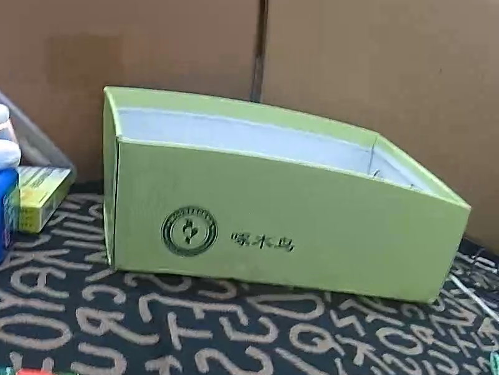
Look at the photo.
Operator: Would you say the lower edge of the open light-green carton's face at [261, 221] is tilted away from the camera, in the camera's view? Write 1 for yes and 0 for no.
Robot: 1
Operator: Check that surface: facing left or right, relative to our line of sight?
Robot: Right
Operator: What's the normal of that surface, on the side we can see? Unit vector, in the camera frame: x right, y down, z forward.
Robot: (0.28, 0.40, -0.87)
